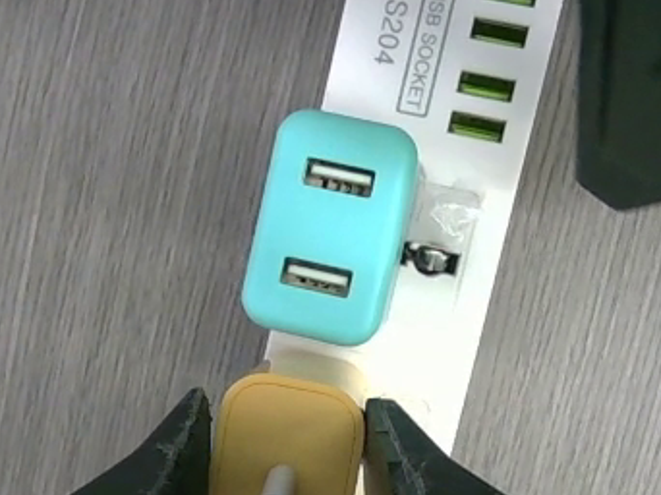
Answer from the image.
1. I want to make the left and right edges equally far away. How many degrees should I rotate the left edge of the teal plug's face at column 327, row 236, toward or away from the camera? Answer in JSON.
{"turn": "toward", "degrees": 7}
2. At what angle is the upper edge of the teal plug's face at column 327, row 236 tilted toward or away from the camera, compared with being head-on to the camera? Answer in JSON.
{"direction": "away", "degrees": 3}
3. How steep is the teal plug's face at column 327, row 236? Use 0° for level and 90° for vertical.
1 deg
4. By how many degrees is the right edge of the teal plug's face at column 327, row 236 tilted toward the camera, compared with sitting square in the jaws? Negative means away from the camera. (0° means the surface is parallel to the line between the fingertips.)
9
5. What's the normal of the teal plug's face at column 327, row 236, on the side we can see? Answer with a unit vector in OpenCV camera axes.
(-0.12, -0.04, -0.99)
